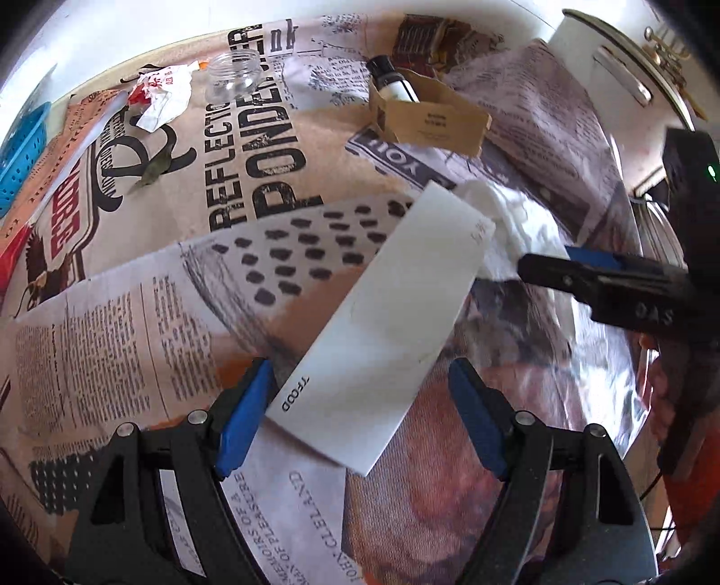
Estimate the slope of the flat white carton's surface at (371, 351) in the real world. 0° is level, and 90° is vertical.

6°

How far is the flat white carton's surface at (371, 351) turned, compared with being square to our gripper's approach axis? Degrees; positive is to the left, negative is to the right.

-6

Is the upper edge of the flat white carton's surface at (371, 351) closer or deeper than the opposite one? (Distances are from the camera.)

Deeper

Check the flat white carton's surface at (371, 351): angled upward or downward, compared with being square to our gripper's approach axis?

Up

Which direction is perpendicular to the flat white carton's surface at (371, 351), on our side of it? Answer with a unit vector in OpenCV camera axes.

(0.09, -0.38, -0.92)

